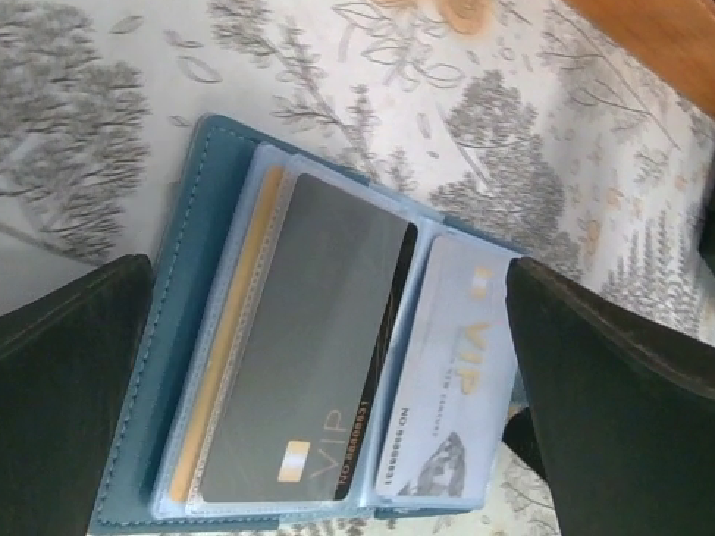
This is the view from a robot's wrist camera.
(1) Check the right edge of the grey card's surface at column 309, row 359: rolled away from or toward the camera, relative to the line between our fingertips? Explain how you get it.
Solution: Normal (right, down, forward): (0.68, 0.17, -0.72)
Line between the fingertips: (1.00, 0.00, 0.03)
Result: away
